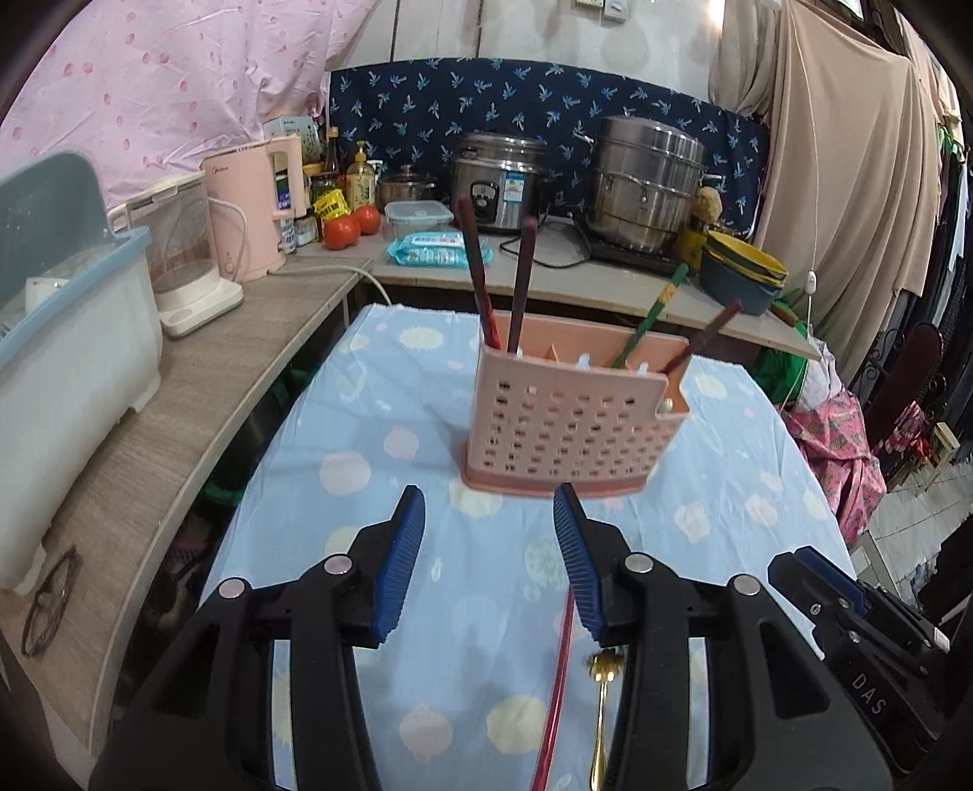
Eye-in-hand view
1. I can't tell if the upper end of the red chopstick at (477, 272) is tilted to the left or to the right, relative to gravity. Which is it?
Left
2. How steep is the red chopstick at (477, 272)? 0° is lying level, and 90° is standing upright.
74 degrees
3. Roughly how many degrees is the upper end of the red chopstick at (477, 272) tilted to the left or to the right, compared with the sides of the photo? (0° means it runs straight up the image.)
Left by 11 degrees
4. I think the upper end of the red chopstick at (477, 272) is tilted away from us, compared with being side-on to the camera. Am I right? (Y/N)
N
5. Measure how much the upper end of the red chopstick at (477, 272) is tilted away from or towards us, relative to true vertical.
Towards by 4 degrees
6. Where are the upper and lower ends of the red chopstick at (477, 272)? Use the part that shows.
(462, 195) and (492, 350)
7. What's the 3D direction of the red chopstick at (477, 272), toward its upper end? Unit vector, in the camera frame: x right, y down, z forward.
(-0.16, -0.70, -0.69)
